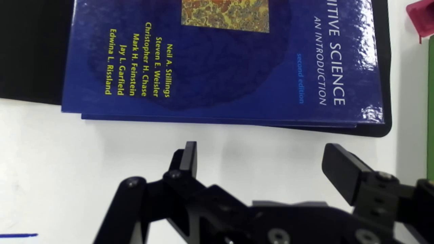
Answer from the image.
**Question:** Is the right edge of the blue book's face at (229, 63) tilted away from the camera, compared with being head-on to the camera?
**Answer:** Yes.

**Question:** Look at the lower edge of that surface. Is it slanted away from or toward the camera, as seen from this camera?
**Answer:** Toward the camera.

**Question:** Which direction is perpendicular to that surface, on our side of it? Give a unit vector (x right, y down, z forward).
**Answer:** x=0.16, y=-0.14, z=-0.98

